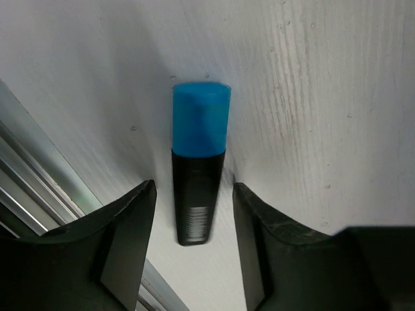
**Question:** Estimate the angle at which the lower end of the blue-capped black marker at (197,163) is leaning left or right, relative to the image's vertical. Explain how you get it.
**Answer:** Ends: lower (192,245); upper (203,81)
Result: left by 4 degrees

